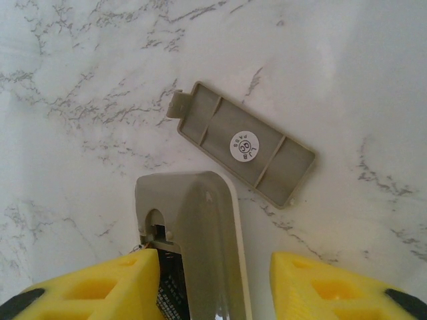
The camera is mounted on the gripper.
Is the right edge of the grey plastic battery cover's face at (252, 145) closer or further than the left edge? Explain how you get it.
Normal (right, down, forward): x=-0.56, y=0.11, z=-0.82
Result: closer
